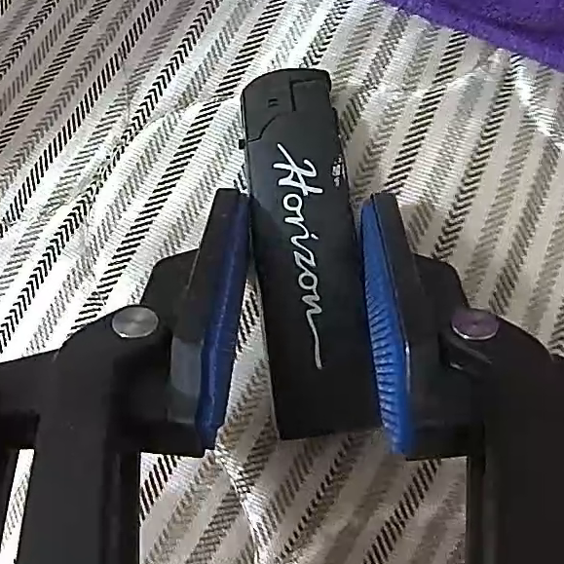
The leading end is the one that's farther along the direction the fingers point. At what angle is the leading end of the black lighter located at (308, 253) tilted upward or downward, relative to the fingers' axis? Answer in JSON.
{"direction": "up", "degrees": 41}
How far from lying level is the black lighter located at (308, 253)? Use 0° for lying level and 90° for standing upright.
2°
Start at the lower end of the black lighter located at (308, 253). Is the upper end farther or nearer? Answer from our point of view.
farther
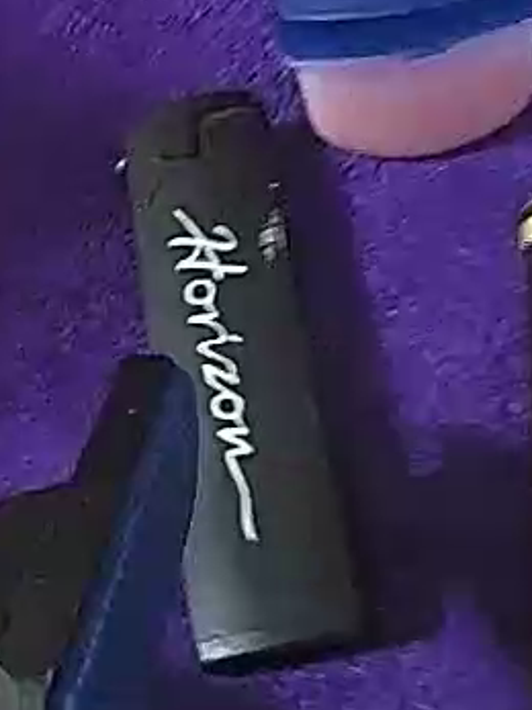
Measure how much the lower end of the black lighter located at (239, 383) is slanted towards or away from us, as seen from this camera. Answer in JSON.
{"direction": "towards", "degrees": 26}
